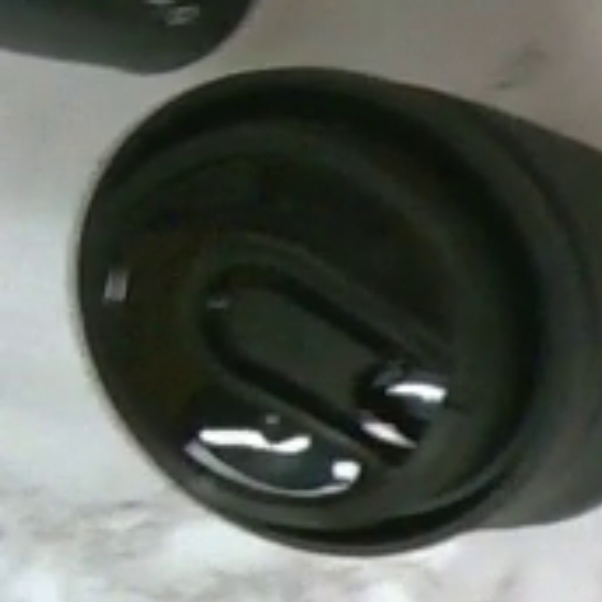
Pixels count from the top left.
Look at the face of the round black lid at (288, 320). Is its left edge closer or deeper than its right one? deeper
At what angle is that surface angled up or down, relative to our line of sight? down by 9 degrees
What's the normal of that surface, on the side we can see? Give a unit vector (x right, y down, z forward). x=-0.51, y=0.12, z=-0.85
